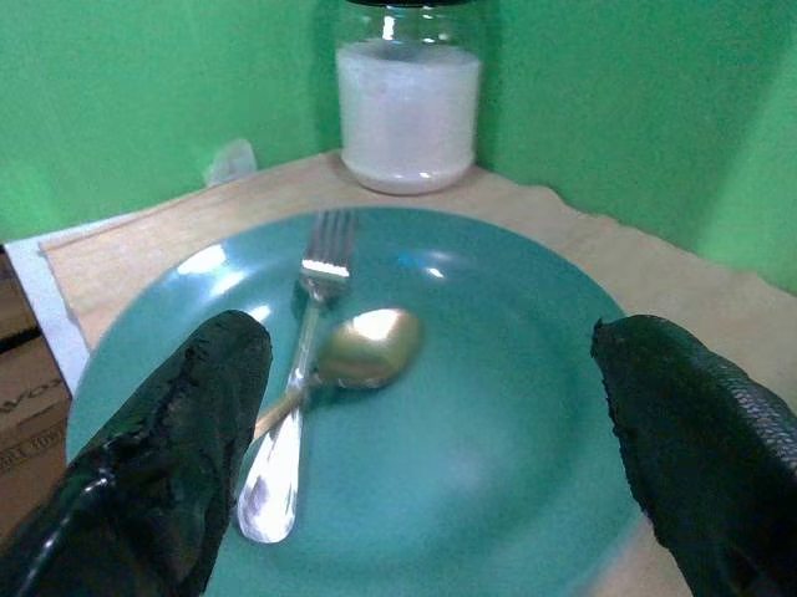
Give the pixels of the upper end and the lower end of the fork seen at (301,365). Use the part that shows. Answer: (338,207) and (259,541)
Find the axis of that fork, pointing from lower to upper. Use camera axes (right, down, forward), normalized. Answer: x=0.03, y=-0.66, z=0.75
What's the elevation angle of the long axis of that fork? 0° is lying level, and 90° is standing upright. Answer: 1 degree.
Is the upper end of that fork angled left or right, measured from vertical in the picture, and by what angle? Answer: 13 degrees right.
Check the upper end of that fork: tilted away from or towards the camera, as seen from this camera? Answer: Away from the camera.
